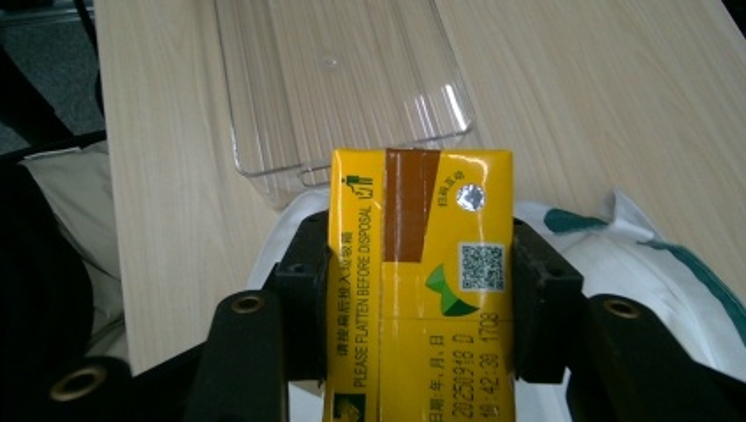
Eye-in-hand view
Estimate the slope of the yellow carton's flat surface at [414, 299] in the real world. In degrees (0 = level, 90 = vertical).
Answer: 14 deg
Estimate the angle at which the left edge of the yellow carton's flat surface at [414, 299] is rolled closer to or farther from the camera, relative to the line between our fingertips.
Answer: Farther by 1 deg
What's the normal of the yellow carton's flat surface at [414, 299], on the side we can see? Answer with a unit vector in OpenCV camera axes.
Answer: x=-0.01, y=-0.05, z=-1.00
